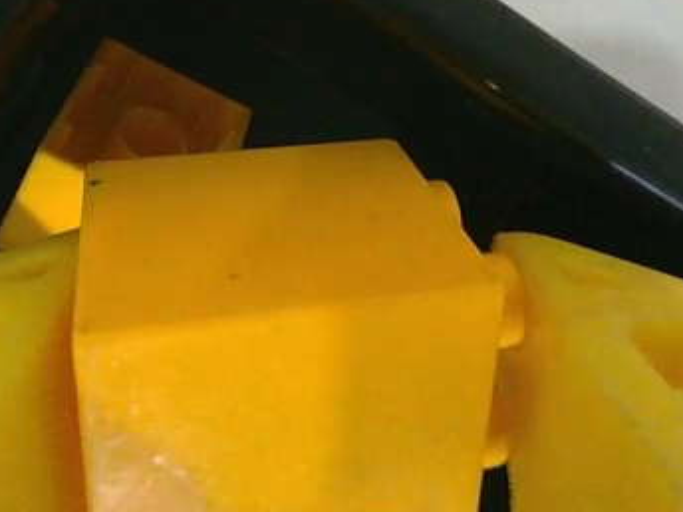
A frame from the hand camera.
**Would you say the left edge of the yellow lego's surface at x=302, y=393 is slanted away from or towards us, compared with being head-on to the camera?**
Towards

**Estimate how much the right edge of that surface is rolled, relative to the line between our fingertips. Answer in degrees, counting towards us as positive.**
-14

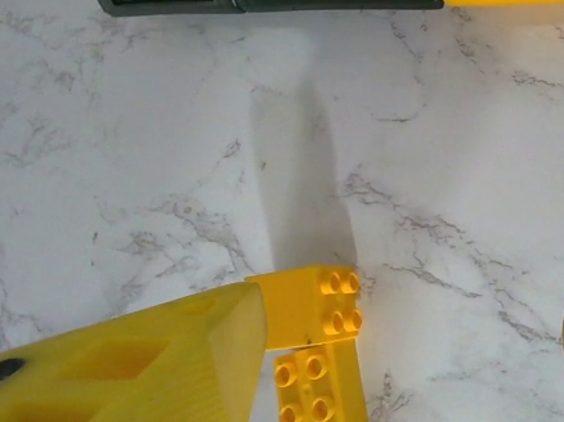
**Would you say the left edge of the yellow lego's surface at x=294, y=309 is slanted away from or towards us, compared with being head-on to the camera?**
Away

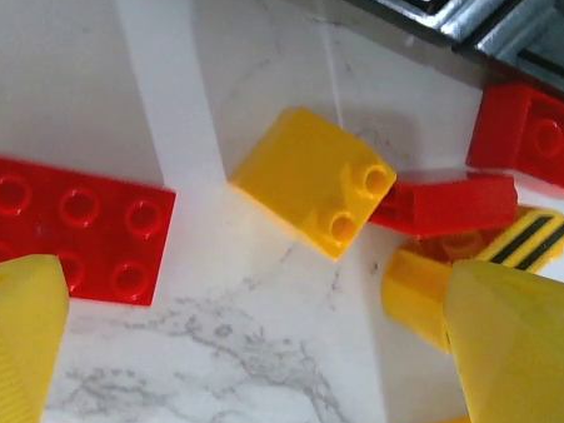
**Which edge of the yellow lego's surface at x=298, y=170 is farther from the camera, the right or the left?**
Left

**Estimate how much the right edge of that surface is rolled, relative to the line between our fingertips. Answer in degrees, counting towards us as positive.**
19

